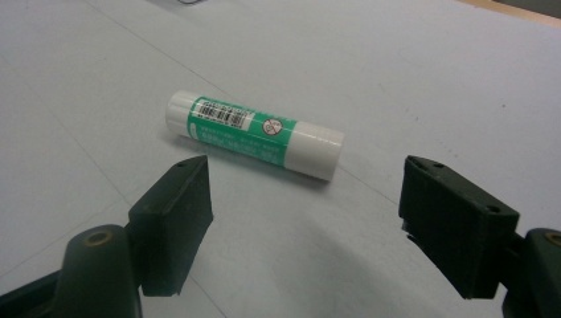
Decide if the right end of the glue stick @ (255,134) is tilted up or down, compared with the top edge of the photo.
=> down
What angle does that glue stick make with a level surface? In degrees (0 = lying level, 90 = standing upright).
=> 2 deg
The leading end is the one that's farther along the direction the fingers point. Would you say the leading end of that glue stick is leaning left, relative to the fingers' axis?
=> yes
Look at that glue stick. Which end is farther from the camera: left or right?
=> left
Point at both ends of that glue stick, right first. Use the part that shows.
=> (337,161) and (168,105)
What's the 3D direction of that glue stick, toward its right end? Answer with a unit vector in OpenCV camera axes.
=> [0.93, 0.32, -0.18]
